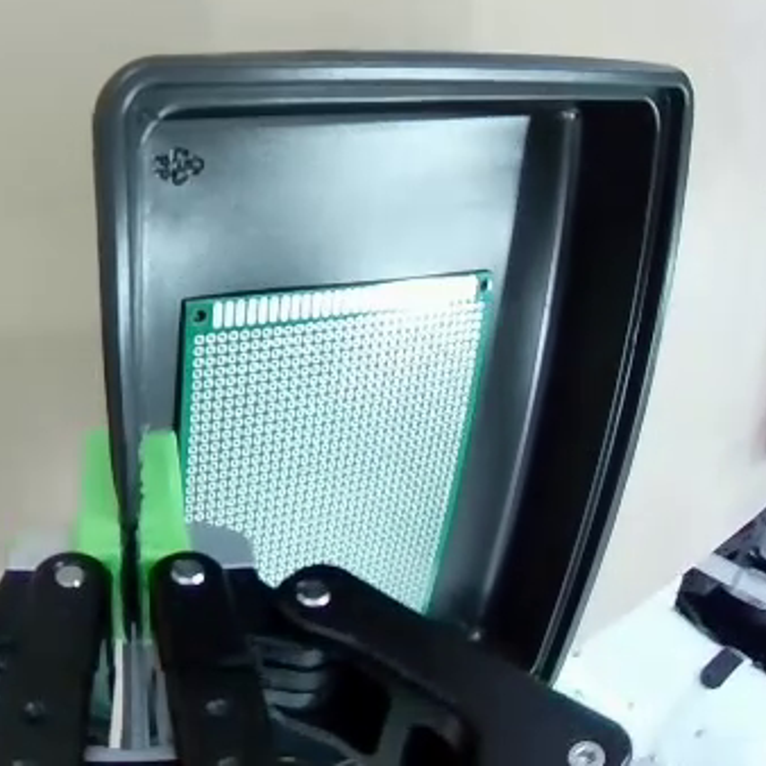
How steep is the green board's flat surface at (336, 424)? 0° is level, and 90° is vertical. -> 8°
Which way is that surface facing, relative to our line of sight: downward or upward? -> down
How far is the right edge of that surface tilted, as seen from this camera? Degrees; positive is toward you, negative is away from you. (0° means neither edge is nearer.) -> -30
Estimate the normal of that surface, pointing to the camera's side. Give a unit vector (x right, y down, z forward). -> x=0.49, y=0.42, z=-0.76
